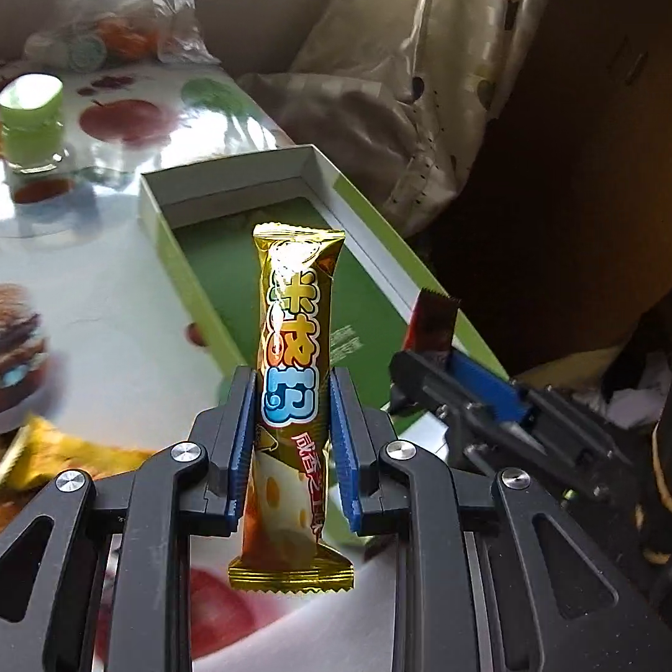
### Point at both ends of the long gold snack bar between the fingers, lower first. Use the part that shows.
(280, 592) and (303, 224)

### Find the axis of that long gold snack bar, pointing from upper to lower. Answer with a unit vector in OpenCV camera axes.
(-0.01, 0.94, -0.33)

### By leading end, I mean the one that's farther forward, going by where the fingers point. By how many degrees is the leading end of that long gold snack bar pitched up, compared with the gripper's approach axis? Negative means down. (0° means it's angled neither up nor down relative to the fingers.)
48

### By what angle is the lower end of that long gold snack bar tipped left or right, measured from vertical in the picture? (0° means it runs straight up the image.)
left by 4 deg

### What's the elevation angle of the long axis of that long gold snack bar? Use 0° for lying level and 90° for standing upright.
11 deg

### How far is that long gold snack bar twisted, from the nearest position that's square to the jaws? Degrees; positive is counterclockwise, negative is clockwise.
-5

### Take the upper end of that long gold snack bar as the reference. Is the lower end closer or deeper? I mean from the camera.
closer

